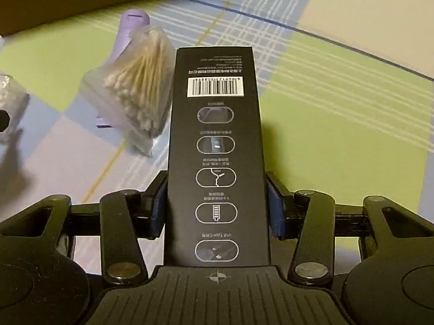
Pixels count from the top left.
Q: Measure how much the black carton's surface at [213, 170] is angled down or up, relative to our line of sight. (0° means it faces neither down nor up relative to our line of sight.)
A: Up by 25 degrees.
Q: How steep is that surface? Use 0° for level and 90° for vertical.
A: 5 degrees.
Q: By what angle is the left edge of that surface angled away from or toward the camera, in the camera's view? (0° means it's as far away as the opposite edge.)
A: Away by 2 degrees.
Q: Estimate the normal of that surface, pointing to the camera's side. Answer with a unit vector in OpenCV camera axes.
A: [-0.02, -0.44, -0.90]
